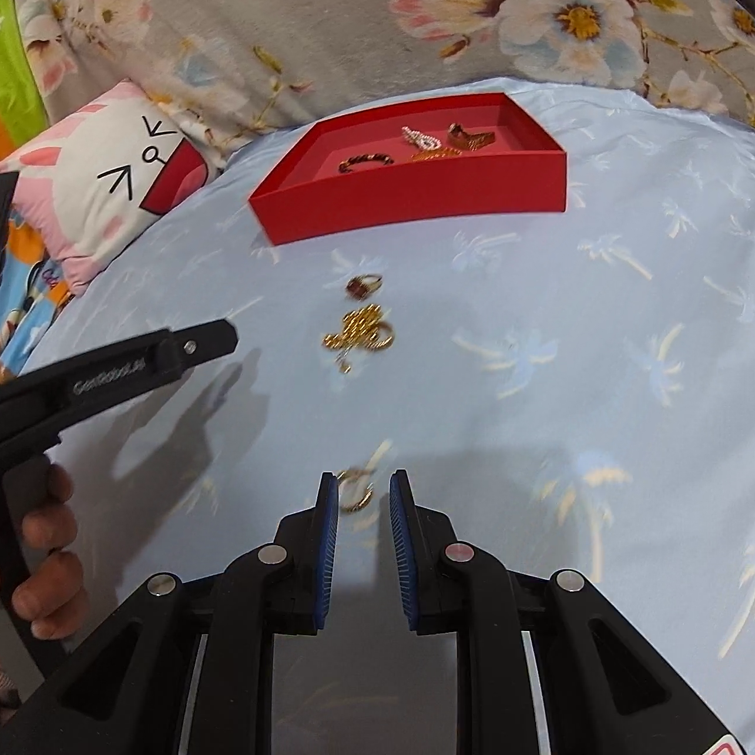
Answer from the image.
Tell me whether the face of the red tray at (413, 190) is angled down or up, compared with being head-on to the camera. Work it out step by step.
Normal (right, down, forward): x=-0.11, y=0.82, z=-0.56
Result: down
